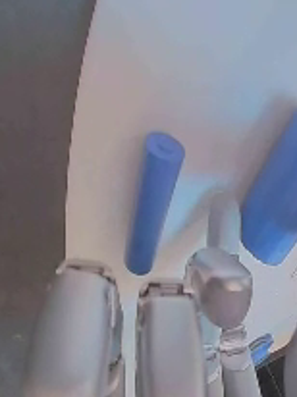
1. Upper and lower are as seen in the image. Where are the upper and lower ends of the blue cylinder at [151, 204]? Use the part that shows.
[167, 134] and [137, 274]
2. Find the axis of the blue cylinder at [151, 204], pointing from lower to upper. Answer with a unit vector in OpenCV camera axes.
[0.20, -0.78, -0.60]
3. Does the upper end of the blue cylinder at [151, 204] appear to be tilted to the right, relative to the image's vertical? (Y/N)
Y
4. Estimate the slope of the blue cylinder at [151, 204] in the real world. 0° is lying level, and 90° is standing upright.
0 degrees
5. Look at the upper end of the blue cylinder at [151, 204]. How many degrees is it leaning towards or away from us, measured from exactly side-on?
towards by 39 degrees
